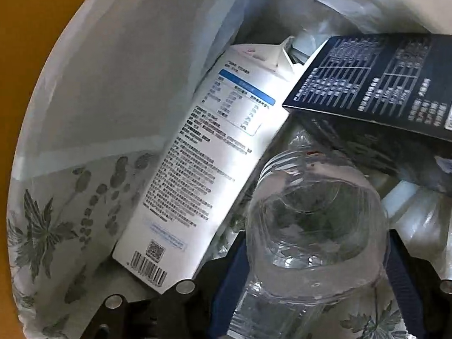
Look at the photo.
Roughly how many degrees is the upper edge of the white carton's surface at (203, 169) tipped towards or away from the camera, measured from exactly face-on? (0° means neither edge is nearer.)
2 deg towards.
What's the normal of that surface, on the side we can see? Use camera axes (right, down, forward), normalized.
(-0.04, 0.04, -1.00)
